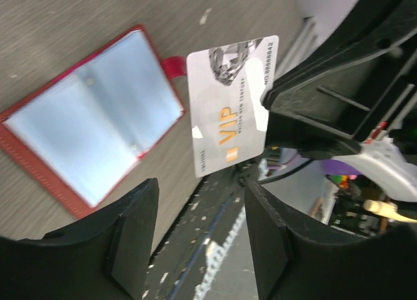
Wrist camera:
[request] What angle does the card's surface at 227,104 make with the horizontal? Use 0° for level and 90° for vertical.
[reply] 31°
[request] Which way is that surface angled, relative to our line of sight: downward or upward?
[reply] Down
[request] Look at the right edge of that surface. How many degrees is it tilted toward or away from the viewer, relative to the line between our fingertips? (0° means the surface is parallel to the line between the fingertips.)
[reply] 27° away
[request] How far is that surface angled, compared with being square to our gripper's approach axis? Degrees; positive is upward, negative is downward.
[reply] 14
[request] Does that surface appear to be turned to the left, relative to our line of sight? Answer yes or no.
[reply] No
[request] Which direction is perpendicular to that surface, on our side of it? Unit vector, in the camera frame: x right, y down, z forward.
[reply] (0.47, 0.52, -0.71)
